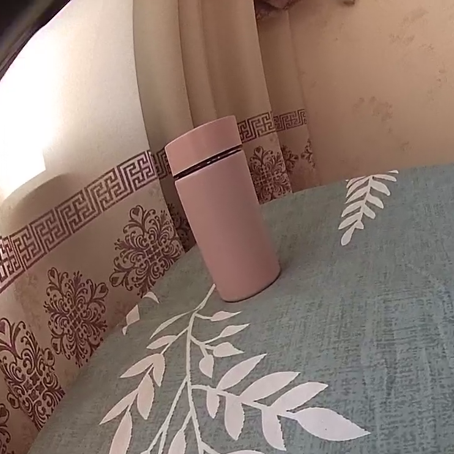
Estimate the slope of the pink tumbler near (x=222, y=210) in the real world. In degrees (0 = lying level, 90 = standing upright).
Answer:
89°
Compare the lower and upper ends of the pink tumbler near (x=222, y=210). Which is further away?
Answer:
The lower end
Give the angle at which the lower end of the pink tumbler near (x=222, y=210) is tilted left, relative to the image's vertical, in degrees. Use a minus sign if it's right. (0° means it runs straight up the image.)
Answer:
-18
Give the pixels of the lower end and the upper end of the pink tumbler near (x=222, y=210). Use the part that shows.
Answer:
(x=254, y=294) and (x=198, y=126)
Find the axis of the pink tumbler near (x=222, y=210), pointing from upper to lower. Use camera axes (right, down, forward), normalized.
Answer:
(0.38, 0.90, 0.21)
